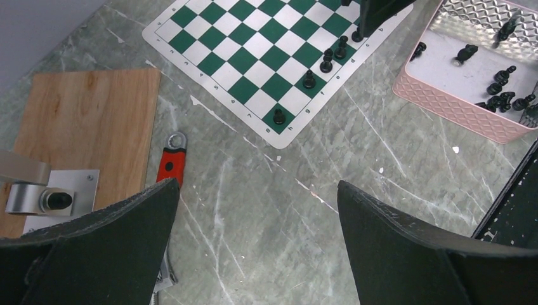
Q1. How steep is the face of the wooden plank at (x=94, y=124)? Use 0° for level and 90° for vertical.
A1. 1°

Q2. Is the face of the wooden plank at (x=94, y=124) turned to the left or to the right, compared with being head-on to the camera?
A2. Left

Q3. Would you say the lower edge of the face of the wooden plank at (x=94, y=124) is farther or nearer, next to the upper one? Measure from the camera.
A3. Nearer

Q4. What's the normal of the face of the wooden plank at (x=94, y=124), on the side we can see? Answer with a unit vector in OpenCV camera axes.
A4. x=-0.09, y=-0.30, z=-0.95

